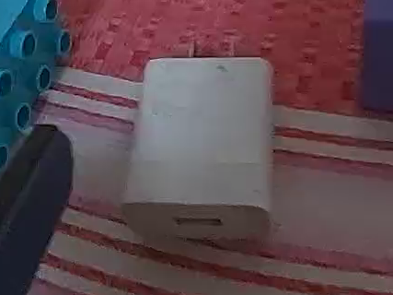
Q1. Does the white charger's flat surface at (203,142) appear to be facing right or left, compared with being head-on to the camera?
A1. Left.

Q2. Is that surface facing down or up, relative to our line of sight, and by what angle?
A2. Up by 32 degrees.

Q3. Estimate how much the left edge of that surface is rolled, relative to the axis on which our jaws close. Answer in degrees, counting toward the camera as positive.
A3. -6

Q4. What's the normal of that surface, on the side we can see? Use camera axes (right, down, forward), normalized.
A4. (-0.16, -0.51, -0.84)

